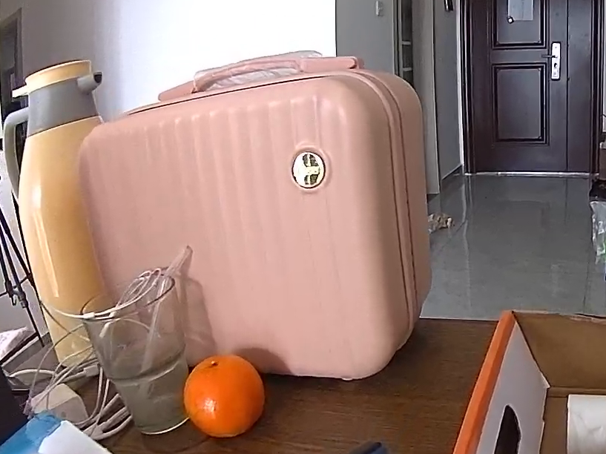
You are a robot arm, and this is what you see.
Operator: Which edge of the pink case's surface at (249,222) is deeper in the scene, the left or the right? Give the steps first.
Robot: Normal (right, down, forward): (-0.42, 0.31, -0.85)
Result: The left edge
